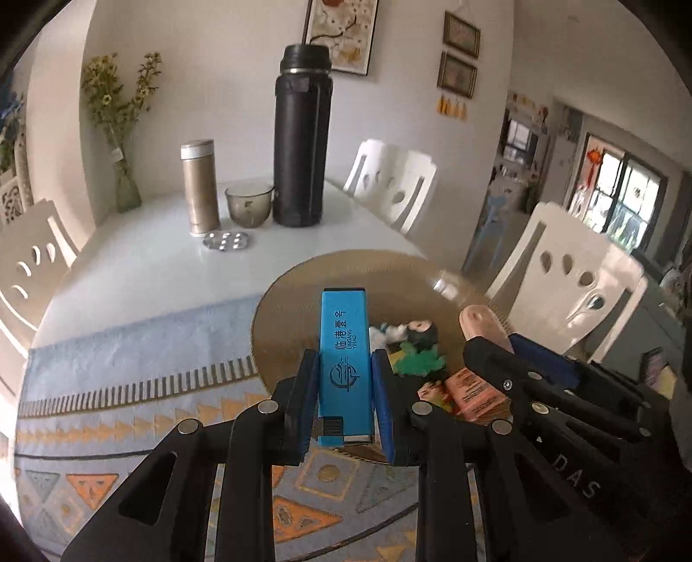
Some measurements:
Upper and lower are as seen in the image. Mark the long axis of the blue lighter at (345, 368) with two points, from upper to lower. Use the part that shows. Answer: (342, 287) and (349, 447)
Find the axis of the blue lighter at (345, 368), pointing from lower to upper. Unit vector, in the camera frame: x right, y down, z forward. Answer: x=-0.04, y=-0.77, z=0.64
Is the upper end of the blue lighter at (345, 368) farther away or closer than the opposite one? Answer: farther away
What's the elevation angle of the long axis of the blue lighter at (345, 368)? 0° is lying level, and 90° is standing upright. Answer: 14°
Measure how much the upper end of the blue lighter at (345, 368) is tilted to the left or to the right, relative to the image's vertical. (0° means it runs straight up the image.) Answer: to the left by 2°
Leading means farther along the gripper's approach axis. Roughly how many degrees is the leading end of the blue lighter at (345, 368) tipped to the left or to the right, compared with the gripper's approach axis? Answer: to the left by 2°
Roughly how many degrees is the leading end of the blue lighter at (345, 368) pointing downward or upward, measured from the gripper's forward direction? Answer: upward by 36°
